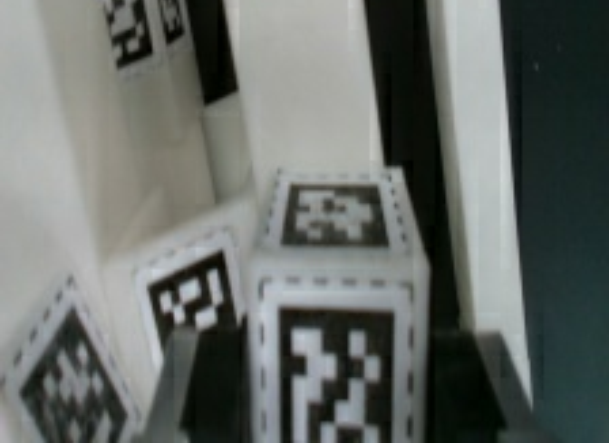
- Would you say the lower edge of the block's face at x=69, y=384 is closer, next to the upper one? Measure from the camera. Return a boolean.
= True
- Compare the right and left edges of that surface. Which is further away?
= Right
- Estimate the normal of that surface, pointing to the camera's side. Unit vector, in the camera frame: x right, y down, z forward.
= (0.82, -0.53, -0.22)
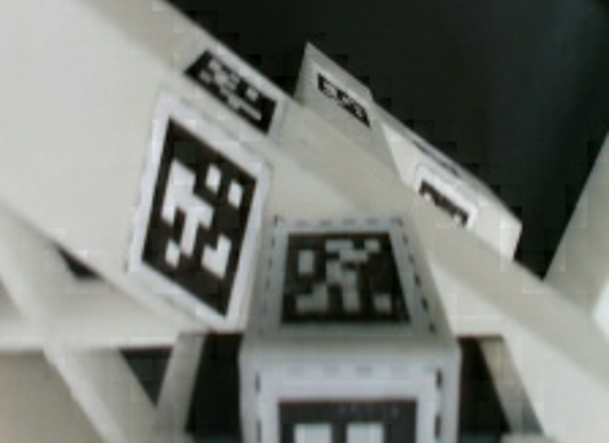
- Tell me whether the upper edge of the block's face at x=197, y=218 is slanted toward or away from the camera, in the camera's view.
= Toward
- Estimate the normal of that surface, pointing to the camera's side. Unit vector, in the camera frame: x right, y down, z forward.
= (-0.02, 0.33, -0.94)
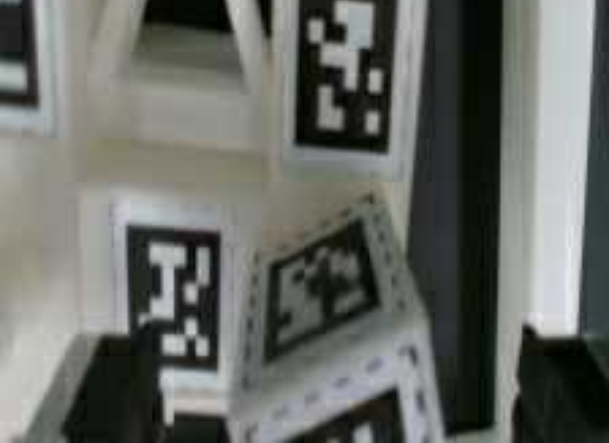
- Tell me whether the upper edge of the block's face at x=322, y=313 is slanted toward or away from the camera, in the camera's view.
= Away
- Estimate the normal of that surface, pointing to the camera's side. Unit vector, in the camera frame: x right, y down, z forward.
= (-0.30, -0.87, -0.40)
